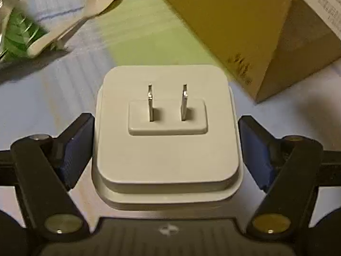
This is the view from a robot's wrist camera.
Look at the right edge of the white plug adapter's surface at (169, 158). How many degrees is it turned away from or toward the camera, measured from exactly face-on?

away from the camera by 2°

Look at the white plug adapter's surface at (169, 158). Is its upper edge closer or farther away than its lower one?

farther away

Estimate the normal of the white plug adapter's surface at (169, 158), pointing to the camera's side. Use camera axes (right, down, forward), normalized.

x=0.03, y=-0.42, z=-0.90

